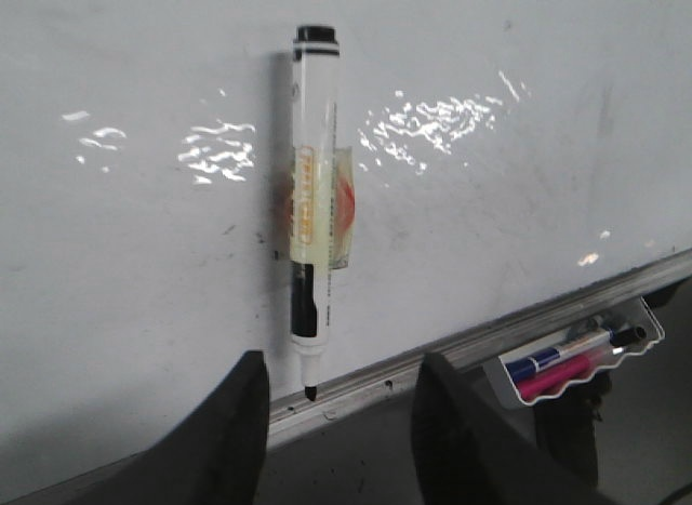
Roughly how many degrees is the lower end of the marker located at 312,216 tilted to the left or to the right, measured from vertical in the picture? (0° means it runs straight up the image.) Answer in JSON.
{"direction": "left", "degrees": 1}
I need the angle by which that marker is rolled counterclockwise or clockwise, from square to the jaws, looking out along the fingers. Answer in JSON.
{"direction": "none", "degrees": 0}
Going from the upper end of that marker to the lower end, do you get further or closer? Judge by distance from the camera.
further
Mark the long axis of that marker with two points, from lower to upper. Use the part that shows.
308,400 and 316,25
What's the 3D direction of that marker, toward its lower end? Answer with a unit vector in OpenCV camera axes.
x=-0.04, y=0.96, z=0.26
